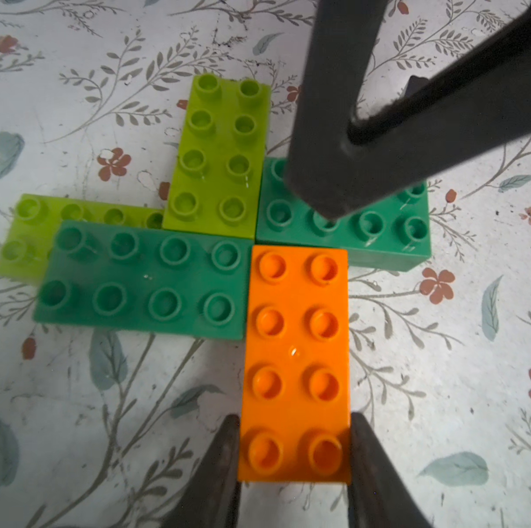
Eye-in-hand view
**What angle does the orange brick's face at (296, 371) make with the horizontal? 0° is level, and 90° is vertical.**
4 deg

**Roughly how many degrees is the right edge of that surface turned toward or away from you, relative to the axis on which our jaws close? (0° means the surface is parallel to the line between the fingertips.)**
2 deg away

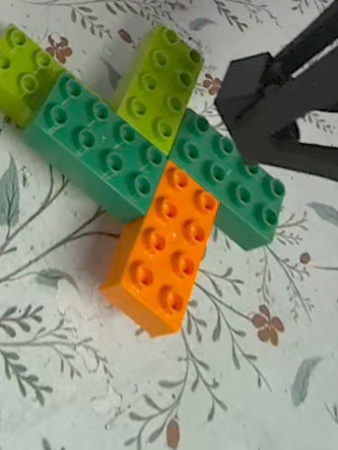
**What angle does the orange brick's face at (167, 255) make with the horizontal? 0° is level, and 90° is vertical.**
5 deg

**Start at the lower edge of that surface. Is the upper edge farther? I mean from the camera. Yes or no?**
Yes

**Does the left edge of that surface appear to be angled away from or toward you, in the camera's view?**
Toward

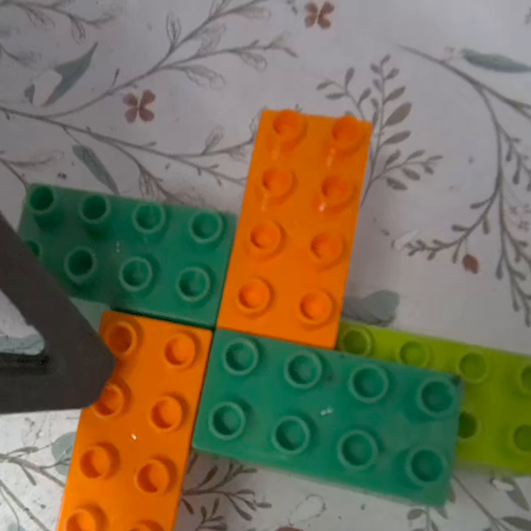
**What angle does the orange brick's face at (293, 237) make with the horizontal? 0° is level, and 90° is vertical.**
6 deg

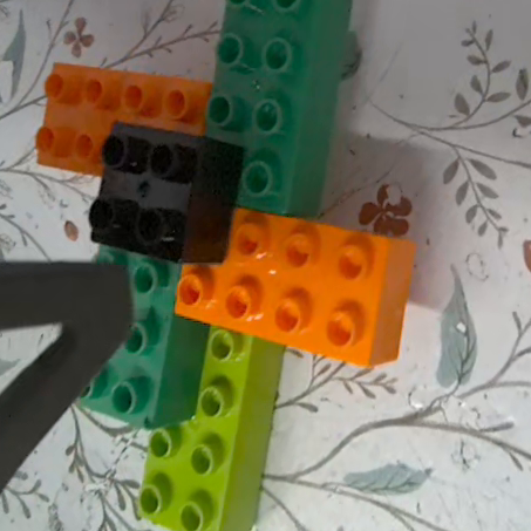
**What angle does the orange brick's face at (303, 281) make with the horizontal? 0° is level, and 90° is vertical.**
3 deg

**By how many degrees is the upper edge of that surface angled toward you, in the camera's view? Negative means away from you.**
5

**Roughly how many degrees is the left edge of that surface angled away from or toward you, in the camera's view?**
29 deg away

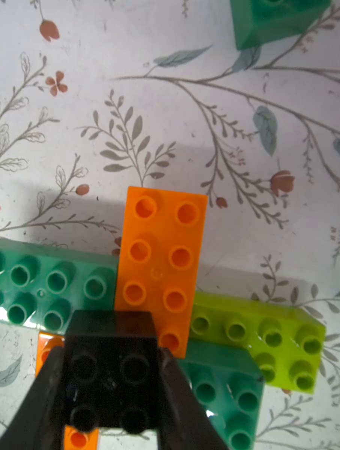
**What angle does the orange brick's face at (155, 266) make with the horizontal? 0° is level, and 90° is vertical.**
2 deg

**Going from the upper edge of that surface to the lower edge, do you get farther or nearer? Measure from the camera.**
Farther

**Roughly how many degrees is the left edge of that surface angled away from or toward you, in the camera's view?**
5 deg toward

